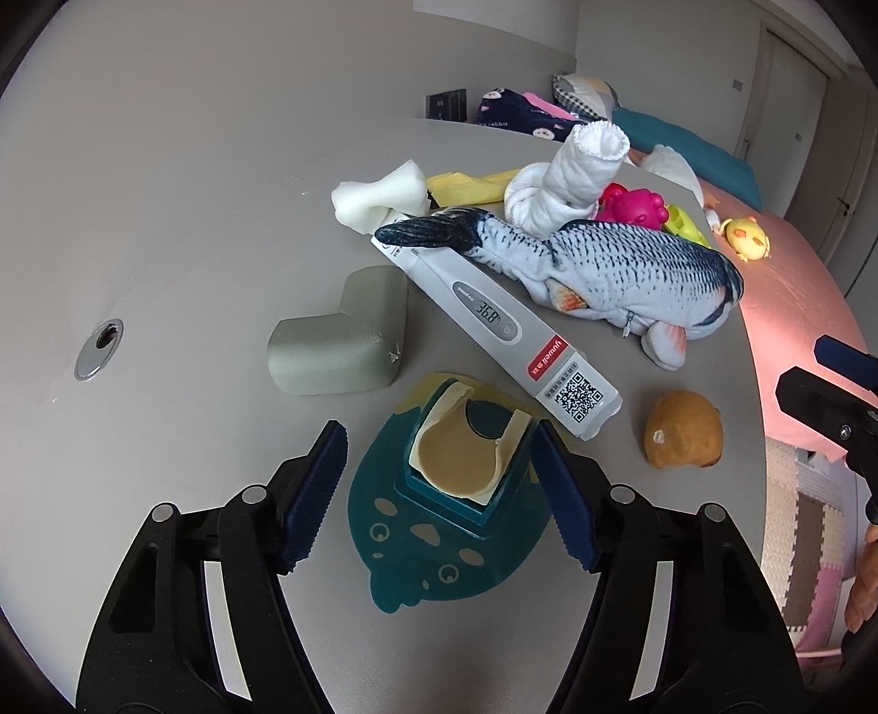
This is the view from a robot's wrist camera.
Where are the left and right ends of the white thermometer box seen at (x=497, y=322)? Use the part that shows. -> (x=380, y=228) and (x=608, y=422)
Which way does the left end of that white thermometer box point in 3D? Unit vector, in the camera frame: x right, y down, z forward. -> [-0.62, -0.64, 0.46]
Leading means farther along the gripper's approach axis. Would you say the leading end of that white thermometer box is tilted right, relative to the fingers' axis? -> no
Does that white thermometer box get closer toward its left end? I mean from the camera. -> no
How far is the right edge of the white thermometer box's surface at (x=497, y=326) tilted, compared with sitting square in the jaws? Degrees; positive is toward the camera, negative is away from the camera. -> 30
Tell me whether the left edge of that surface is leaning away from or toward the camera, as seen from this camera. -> away from the camera
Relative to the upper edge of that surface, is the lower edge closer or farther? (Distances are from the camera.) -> closer
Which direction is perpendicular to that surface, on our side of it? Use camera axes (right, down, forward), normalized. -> [-0.49, -0.16, -0.86]
